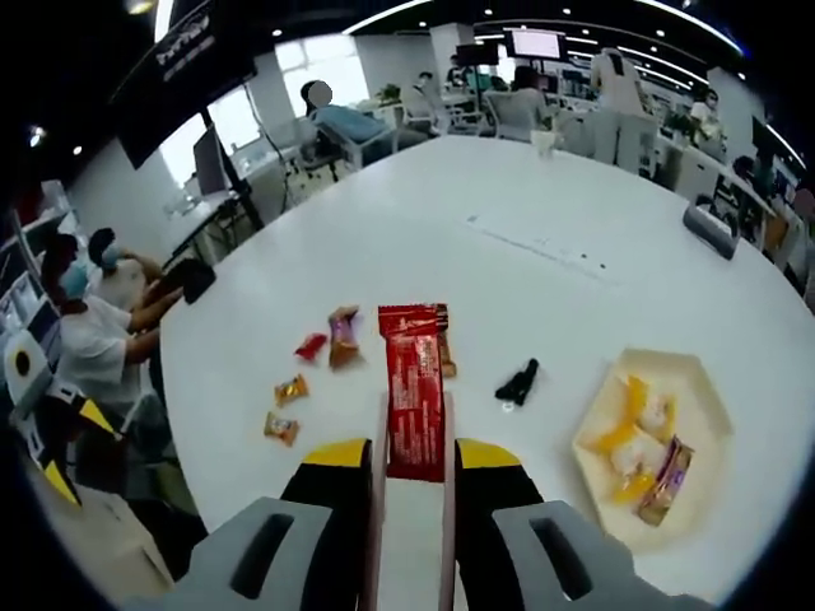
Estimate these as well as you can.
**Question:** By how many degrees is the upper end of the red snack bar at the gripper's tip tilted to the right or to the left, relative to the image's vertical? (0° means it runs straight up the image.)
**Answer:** left by 2 deg

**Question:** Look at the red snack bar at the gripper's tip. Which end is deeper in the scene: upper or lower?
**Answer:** upper

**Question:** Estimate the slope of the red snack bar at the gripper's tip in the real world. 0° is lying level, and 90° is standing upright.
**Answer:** 15 deg

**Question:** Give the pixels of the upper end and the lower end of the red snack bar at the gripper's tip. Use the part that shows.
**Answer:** (411, 305) and (417, 483)

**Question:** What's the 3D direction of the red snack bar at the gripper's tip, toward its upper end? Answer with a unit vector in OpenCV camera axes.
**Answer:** (-0.02, -0.88, 0.48)

